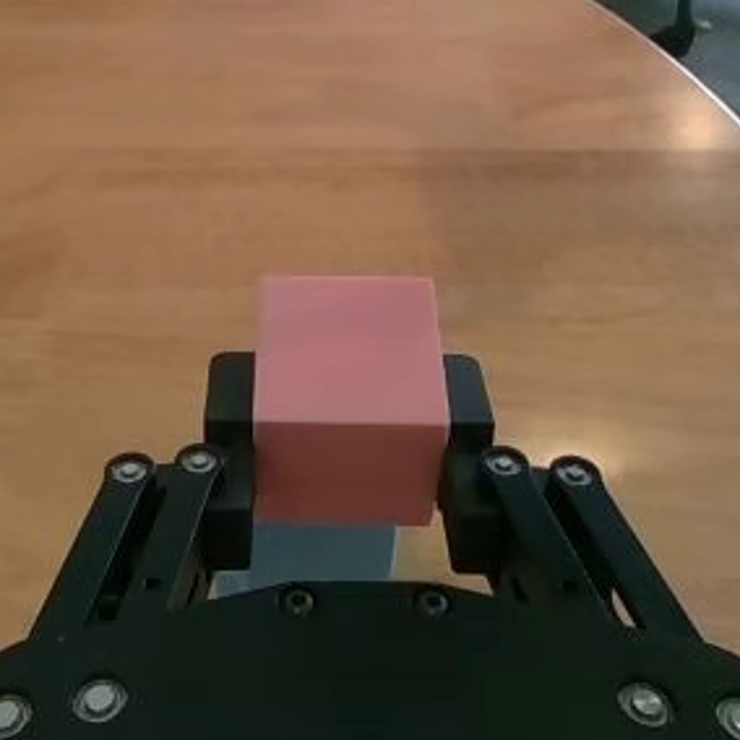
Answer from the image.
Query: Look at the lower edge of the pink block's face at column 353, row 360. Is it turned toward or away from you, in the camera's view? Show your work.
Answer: Normal (right, down, forward): [0.04, -0.69, -0.72]
Result: toward me
